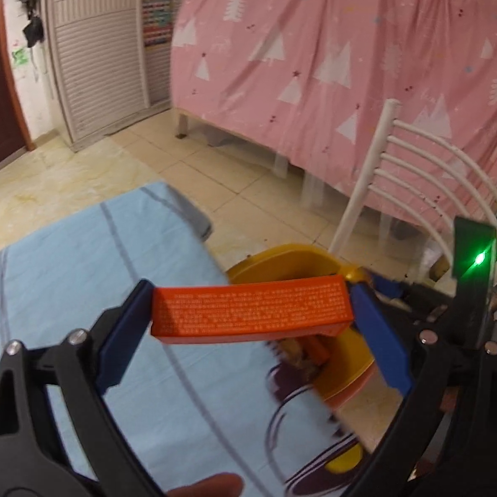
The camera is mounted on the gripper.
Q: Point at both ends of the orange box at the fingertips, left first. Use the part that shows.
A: (150, 316) and (351, 300)
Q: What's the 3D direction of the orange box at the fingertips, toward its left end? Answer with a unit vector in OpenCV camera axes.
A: x=-1.00, y=0.07, z=-0.07
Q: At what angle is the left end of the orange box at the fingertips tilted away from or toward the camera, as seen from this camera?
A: 4 degrees toward the camera.
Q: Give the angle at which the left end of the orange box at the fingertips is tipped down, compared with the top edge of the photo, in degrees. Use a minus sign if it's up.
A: 5
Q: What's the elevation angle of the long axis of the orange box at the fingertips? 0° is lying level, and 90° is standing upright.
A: 2 degrees.
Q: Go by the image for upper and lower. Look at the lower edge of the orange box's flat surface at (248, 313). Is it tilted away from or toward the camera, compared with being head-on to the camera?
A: Toward the camera.
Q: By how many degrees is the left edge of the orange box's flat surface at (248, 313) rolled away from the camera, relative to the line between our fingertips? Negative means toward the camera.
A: -1
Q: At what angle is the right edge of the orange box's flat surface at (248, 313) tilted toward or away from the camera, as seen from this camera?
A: 1 degree away from the camera.
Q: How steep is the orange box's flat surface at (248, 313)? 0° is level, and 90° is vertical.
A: 8 degrees.
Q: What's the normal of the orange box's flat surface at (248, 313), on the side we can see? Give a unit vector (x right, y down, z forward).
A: x=0.02, y=-0.49, z=-0.87
